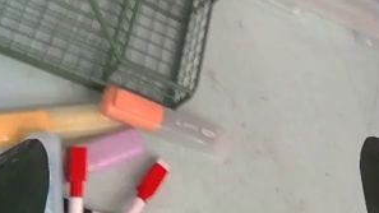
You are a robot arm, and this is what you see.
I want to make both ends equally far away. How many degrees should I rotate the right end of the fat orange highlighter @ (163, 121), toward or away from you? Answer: Turn it toward me by 34 degrees.
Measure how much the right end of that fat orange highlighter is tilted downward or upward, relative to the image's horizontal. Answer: Downward by 20 degrees.
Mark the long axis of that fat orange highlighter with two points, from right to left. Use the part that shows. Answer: (224, 143) and (101, 99)
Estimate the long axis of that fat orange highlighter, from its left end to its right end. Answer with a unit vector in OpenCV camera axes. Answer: (0.76, 0.30, 0.58)
